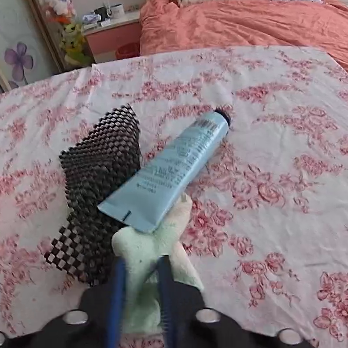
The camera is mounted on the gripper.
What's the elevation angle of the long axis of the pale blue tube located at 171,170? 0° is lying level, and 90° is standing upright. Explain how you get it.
Ends: upper 223,111; lower 119,229
Axis, lower to upper (right, down, forward): x=0.55, y=-0.63, z=0.54
Up: x=-0.14, y=-0.68, z=-0.72
Result: 2 degrees
